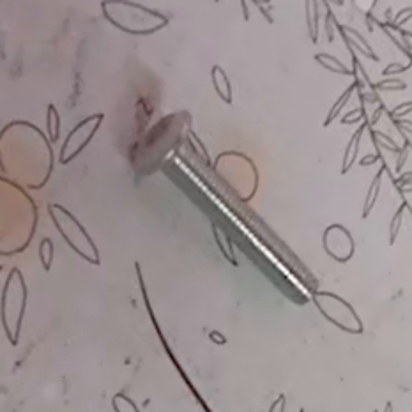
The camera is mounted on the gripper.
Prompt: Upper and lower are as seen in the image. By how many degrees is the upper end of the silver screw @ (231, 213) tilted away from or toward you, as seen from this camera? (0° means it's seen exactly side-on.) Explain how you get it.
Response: Ends: upper (148, 128); lower (313, 298)
Axis, lower to upper (right, down, forward): (-0.68, -0.65, -0.33)
Result: Toward me by 21°.

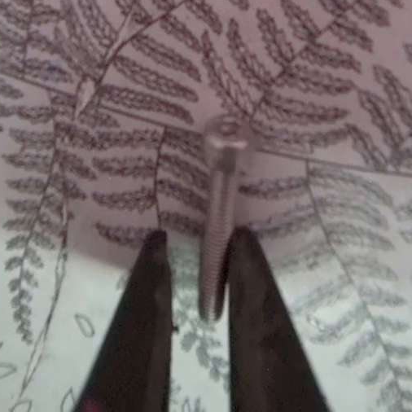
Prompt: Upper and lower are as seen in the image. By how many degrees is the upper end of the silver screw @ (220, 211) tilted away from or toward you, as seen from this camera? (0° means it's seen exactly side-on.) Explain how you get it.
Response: Ends: upper (230, 115); lower (208, 321)
Axis, lower to upper (right, down, forward): (0.09, -0.81, -0.58)
Result: Toward me by 36°.

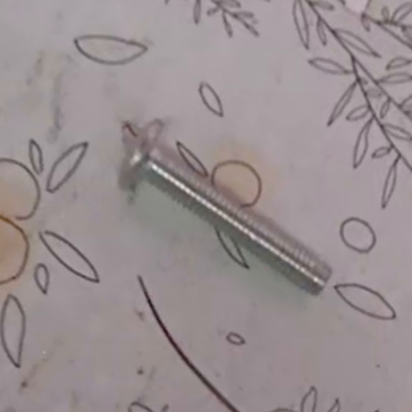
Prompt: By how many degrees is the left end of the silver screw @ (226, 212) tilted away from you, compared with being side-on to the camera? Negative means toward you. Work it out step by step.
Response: Ends: left (118, 137); right (328, 284)
Axis, right to left (right, down, forward): (-0.84, -0.54, 0.06)
Result: 2

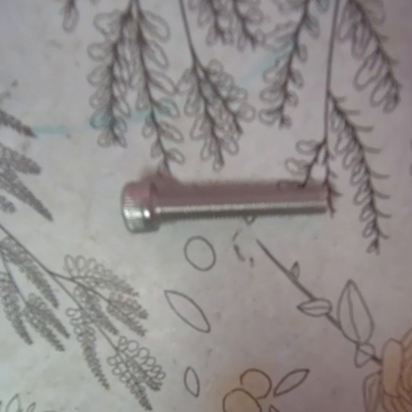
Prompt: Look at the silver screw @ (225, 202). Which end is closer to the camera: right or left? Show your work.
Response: Ends: right (327, 200); left (120, 204)
Axis, left to right (right, down, forward): (0.98, -0.03, -0.18)
Result: The right end.

